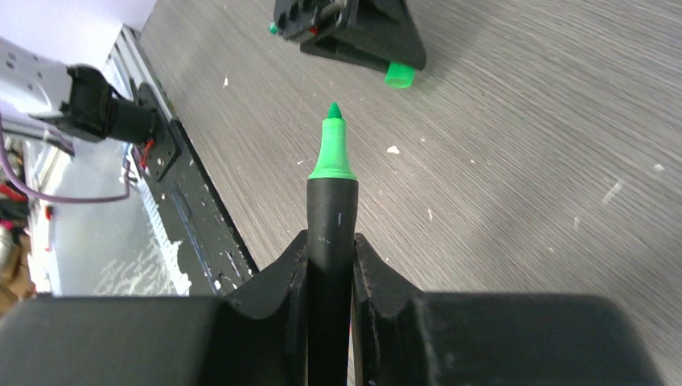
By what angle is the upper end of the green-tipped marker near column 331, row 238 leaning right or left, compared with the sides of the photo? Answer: Right by 2°.
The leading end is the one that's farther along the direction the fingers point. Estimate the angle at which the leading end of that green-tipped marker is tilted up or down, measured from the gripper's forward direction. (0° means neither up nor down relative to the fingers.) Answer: Up by 36°.
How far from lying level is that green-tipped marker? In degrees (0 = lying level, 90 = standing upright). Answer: 5°.
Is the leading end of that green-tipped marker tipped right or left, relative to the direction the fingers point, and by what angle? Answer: Right by 2°.
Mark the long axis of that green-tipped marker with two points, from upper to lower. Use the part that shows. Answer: column 334, row 103 and column 327, row 385
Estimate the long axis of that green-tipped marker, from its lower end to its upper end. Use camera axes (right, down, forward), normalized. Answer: x=0.02, y=-1.00, z=0.08
